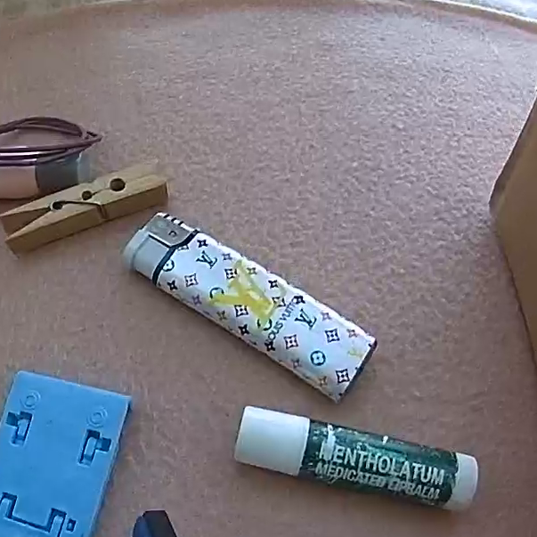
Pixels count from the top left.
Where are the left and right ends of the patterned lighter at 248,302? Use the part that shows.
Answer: 134,231 and 357,379
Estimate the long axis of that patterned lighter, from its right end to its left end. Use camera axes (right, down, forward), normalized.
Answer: [-0.83, -0.50, 0.24]
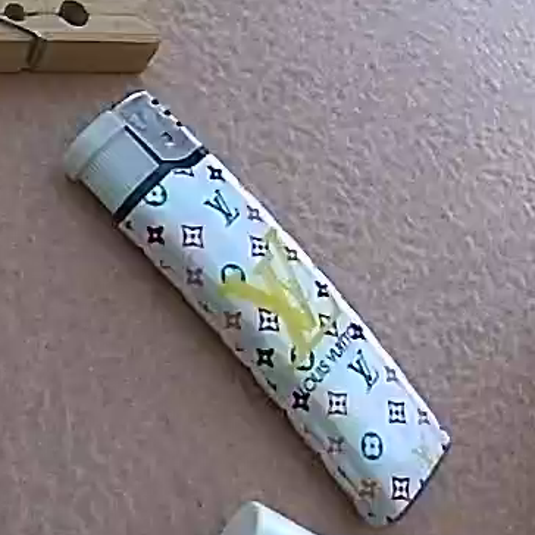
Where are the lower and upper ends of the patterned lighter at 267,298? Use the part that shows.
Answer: 416,496 and 96,116
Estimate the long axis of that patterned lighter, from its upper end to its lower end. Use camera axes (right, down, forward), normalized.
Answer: [0.69, 0.72, 0.01]
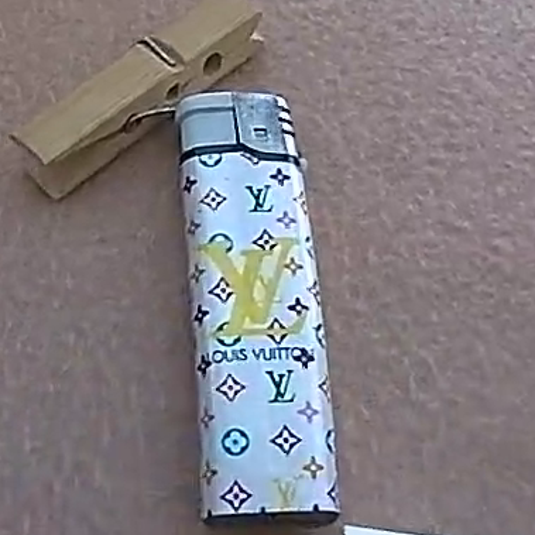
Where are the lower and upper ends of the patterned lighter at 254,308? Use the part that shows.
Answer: 268,527 and 225,90
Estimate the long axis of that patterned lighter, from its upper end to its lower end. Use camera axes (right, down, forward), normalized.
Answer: [0.10, 0.89, -0.45]
